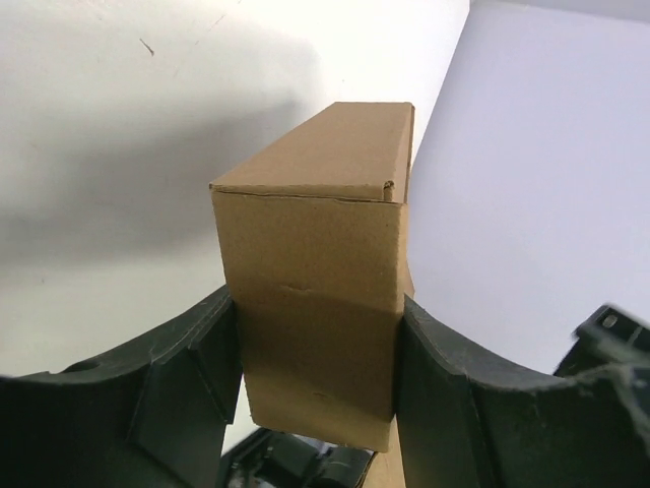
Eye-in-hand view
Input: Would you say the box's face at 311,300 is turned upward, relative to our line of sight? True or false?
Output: false
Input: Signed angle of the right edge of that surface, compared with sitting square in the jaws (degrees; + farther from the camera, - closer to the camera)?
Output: -13
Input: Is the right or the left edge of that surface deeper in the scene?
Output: the left edge
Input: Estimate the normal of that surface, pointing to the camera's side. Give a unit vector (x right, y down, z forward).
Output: [-0.24, 0.42, -0.87]
